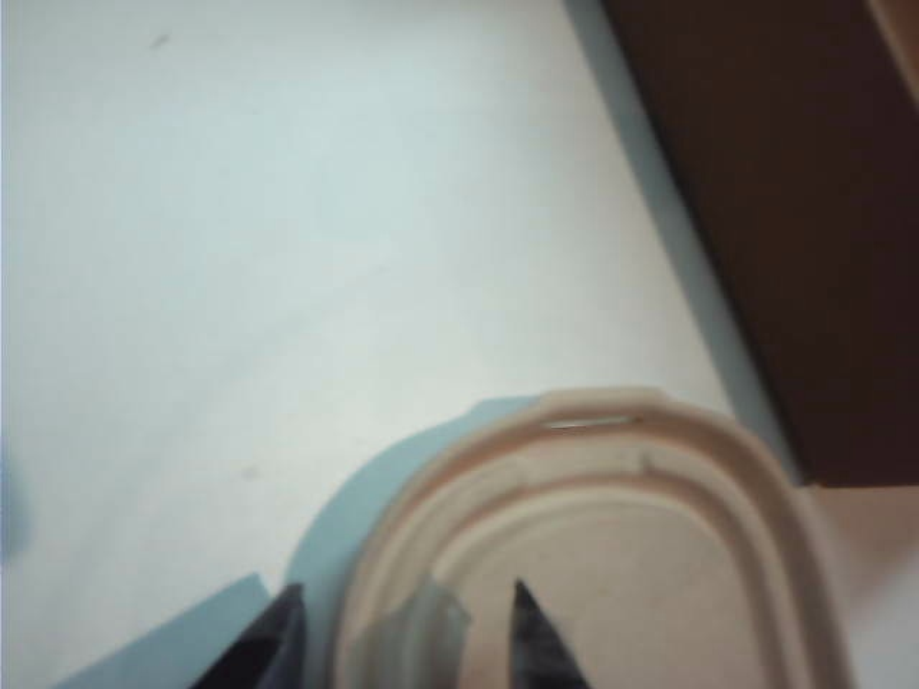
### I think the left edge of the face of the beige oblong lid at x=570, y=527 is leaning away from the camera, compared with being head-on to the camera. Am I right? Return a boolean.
False

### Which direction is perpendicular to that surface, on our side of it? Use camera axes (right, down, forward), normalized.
[0.42, -0.16, -0.89]

